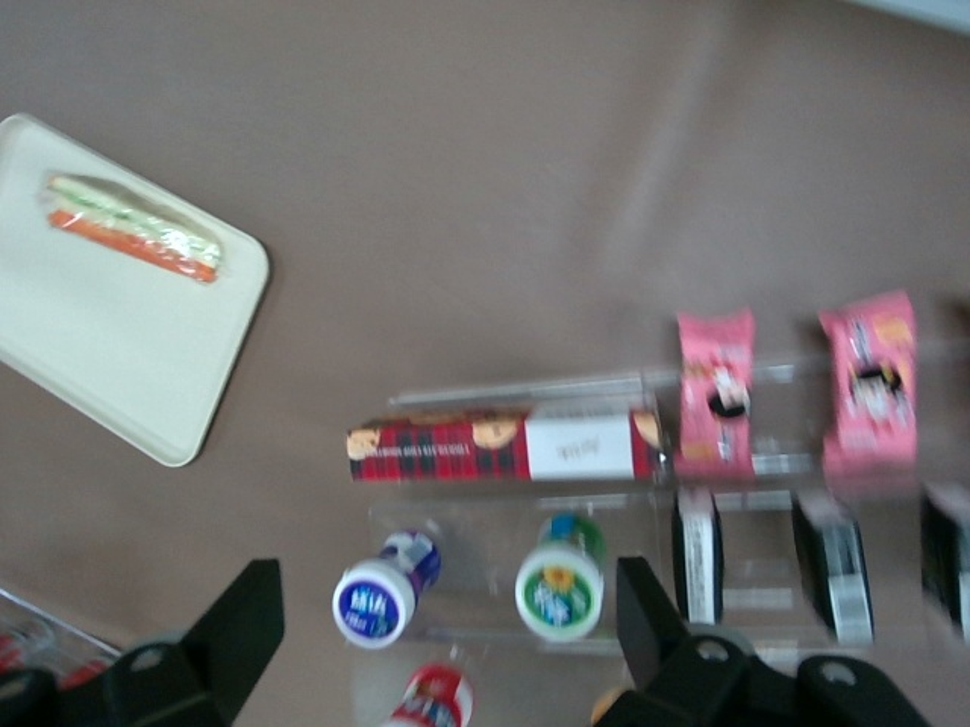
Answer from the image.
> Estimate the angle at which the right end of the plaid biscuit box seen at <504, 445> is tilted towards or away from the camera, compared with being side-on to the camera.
16 degrees towards
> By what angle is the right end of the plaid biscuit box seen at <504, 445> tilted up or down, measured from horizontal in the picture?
3 degrees up
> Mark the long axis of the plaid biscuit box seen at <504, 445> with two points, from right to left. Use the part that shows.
<661, 436> and <347, 453>
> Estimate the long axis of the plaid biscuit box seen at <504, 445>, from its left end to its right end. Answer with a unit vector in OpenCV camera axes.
(0.96, -0.09, -0.27)
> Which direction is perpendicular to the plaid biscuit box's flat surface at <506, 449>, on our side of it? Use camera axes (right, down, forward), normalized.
(-0.26, 0.08, -0.96)
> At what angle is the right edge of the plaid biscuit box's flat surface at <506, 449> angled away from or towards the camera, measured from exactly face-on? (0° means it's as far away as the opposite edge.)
13 degrees towards
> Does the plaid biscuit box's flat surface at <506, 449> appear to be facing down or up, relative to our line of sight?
down
